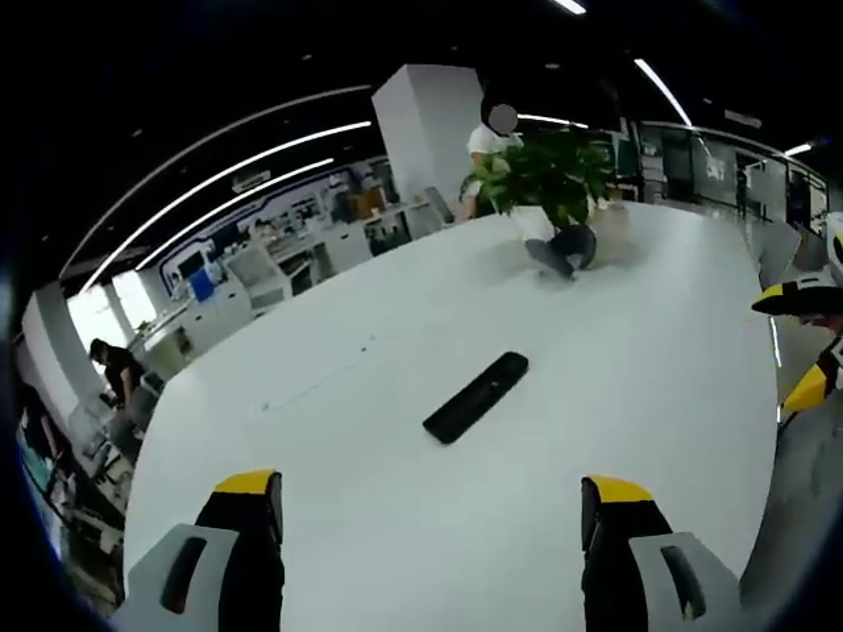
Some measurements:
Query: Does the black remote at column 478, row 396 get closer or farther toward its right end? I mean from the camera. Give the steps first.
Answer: Ends: right column 522, row 354; left column 433, row 437
Axis, left to right (right, down, forward): [0.76, -0.49, 0.43]
Result: Farther
